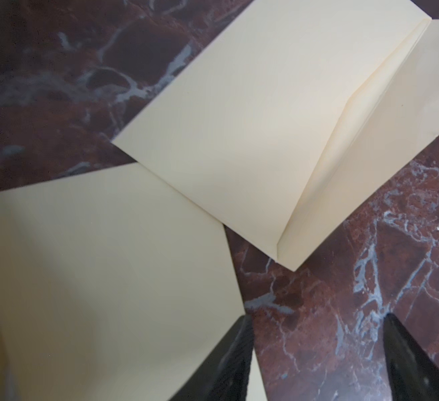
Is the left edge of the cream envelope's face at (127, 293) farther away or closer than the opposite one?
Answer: farther away
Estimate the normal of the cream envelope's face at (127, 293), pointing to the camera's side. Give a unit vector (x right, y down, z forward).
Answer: [-0.21, -0.20, -0.96]
